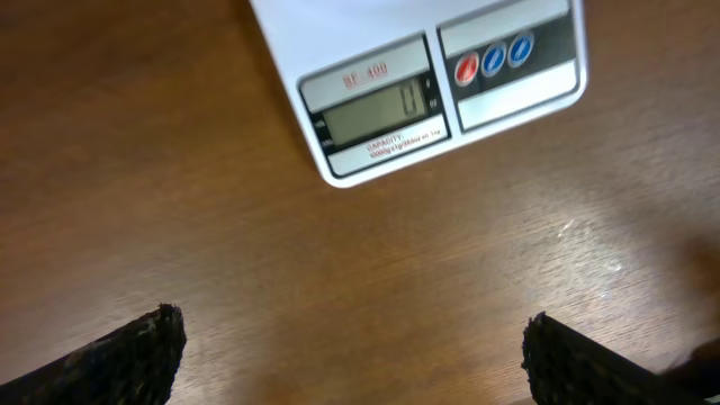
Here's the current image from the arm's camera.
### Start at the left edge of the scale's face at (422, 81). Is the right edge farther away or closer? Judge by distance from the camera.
farther away

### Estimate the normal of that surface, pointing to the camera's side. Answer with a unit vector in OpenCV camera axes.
x=0.09, y=0.35, z=-0.93

